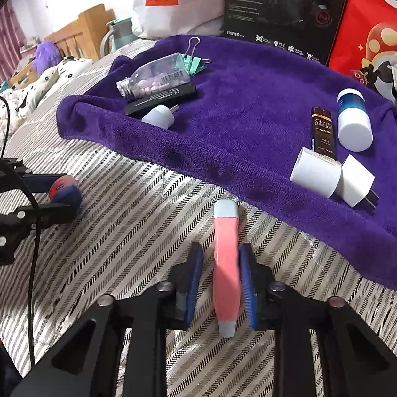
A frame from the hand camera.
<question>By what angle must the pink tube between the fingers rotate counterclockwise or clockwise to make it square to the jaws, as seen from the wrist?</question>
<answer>Turn it counterclockwise by 1 degree.</answer>
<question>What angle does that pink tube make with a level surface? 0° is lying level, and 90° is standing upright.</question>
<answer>5 degrees.</answer>
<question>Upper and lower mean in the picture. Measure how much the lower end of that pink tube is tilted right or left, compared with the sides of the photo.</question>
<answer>Left by 1 degree.</answer>
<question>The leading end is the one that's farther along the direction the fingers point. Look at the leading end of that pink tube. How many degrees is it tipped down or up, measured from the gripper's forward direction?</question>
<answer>Up by 54 degrees.</answer>
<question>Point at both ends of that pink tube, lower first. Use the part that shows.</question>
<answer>(225, 337) and (227, 199)</answer>
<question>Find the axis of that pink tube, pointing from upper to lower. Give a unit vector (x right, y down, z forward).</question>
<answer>x=-0.06, y=0.93, z=-0.37</answer>
